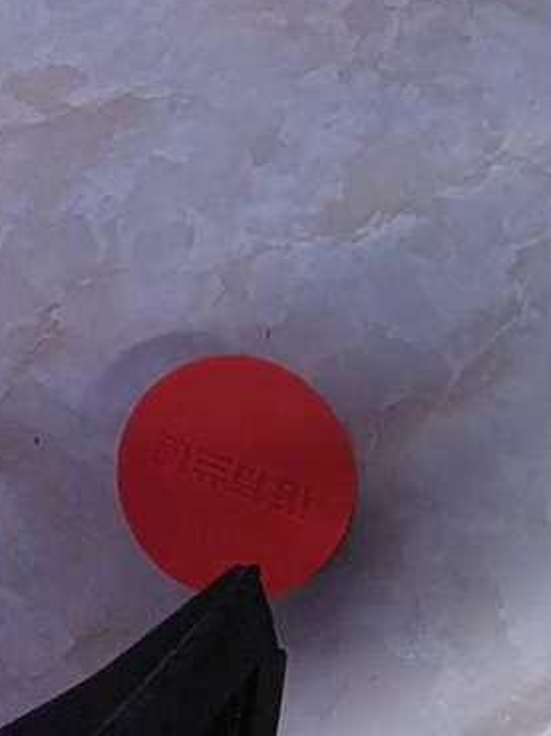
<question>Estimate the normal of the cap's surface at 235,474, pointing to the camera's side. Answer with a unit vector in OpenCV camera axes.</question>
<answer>x=-0.08, y=-0.20, z=-0.98</answer>
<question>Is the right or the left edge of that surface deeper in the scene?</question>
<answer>Left.</answer>
